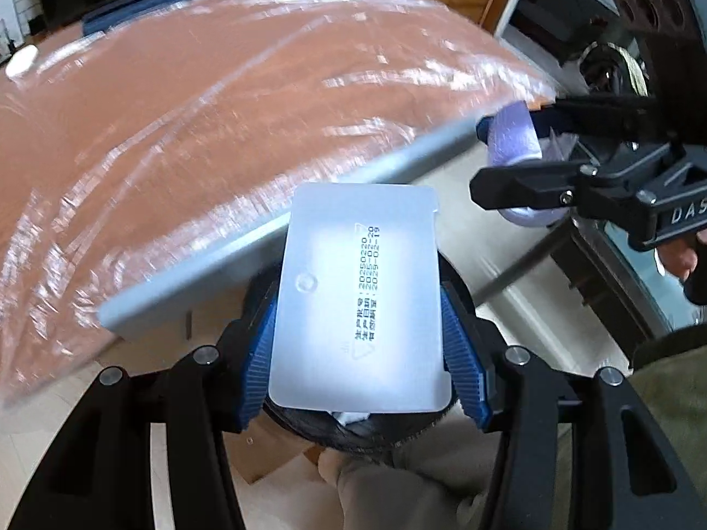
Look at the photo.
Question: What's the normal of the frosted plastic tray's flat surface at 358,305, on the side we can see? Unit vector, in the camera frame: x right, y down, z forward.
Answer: (0.03, -0.39, -0.92)

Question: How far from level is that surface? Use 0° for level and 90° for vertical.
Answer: 7 degrees.

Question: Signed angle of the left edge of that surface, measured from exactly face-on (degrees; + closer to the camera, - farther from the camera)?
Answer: 2

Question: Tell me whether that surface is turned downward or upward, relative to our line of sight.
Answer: Upward.

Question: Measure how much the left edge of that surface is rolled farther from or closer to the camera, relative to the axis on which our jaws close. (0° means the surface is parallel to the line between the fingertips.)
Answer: 2 degrees closer to the camera.

